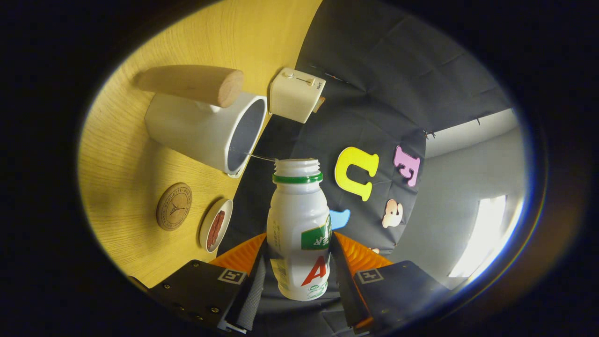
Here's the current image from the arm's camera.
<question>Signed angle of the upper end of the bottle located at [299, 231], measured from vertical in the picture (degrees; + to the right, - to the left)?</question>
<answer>-3</answer>
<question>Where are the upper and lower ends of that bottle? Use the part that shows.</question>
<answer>[296, 159] and [303, 300]</answer>
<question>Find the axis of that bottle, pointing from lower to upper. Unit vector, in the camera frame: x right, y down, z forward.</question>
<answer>(-0.03, -1.00, 0.06)</answer>
